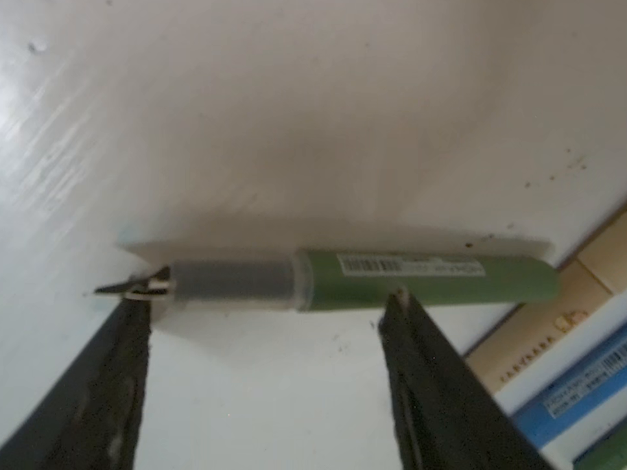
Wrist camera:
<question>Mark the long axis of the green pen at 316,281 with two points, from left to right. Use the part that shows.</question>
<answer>96,283 and 558,277</answer>
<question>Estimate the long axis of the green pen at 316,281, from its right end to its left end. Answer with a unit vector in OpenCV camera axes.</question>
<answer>[-0.89, -0.01, -0.46]</answer>
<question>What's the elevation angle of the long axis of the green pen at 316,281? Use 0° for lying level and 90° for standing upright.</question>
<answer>0°</answer>
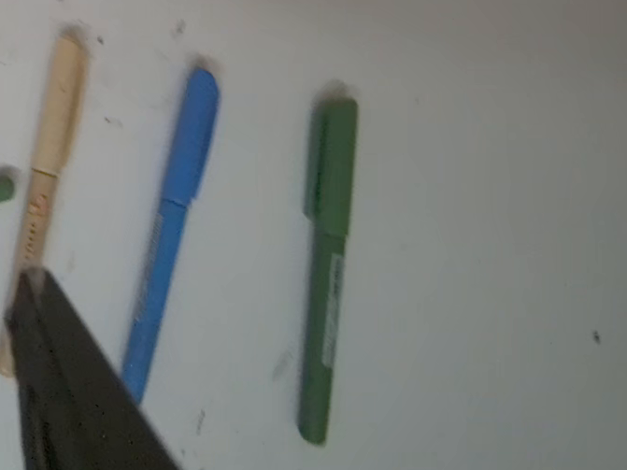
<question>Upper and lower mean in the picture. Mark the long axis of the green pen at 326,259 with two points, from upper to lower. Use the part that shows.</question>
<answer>335,96 and 316,445</answer>
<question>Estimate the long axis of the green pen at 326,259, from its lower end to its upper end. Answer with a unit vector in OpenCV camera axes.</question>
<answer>[0.16, -0.99, -0.04]</answer>
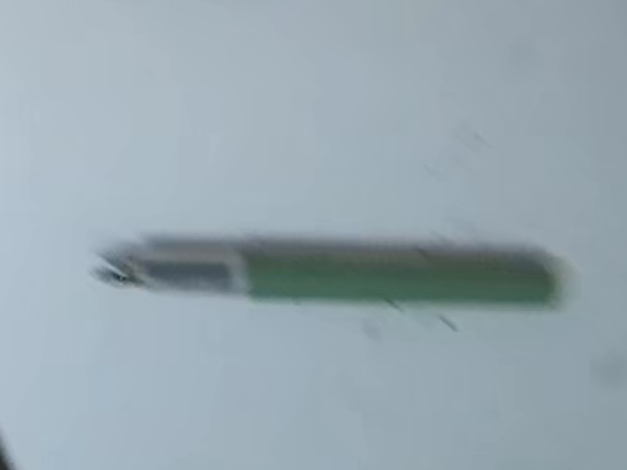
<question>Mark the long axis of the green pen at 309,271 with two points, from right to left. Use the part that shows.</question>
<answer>562,282 and 95,261</answer>
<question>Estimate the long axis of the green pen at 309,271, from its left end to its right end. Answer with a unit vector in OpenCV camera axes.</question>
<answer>[0.99, -0.09, 0.08]</answer>
